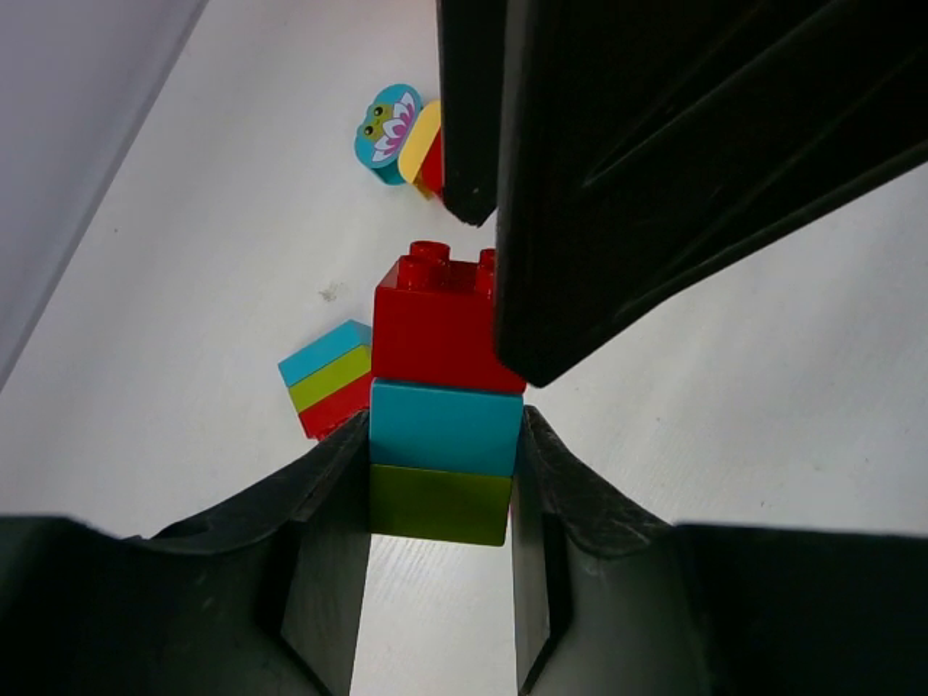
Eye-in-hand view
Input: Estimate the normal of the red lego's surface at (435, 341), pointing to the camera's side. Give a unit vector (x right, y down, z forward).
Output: [-0.03, 0.28, -0.96]
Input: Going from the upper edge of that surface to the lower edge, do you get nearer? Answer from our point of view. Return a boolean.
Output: False
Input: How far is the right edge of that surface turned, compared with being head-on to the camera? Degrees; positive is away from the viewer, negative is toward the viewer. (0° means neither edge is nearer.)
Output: -5
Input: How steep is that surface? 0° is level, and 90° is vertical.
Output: 29°.
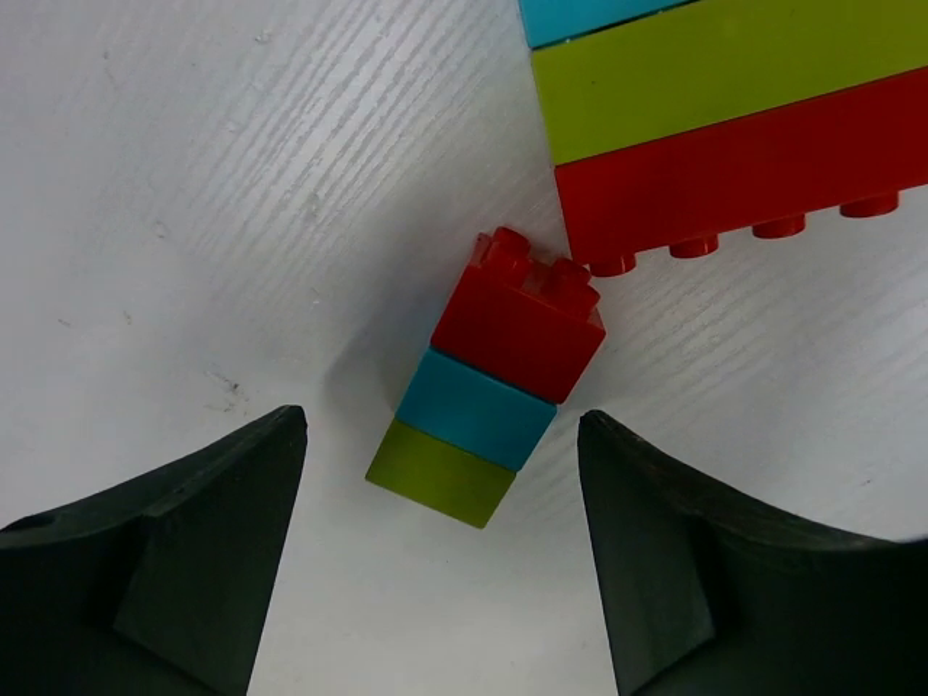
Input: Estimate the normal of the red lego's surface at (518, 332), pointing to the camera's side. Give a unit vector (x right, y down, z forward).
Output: [-0.10, 0.37, -0.92]
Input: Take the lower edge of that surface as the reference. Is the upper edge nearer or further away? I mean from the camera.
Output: Nearer.
